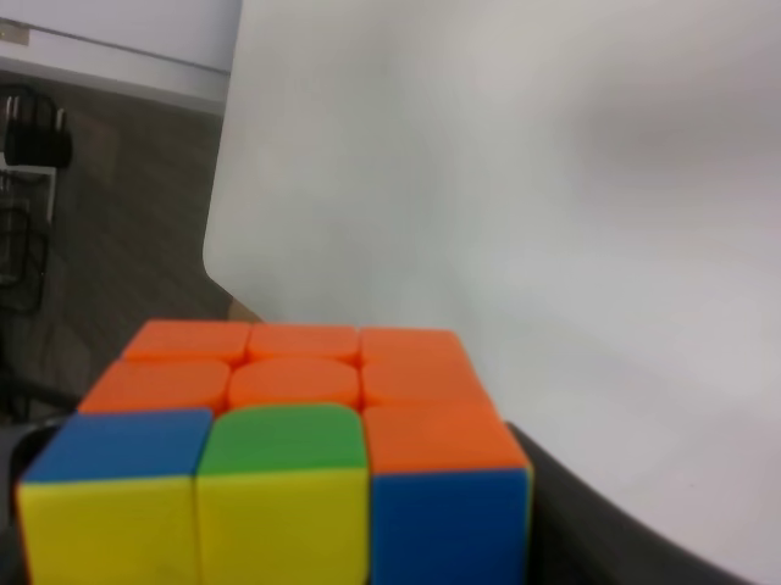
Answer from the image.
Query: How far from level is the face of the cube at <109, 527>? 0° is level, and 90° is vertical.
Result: 62 degrees
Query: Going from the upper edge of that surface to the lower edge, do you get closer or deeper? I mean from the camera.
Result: Deeper
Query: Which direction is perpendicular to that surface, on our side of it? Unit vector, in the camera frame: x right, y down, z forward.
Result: x=0.11, y=0.26, z=-0.96
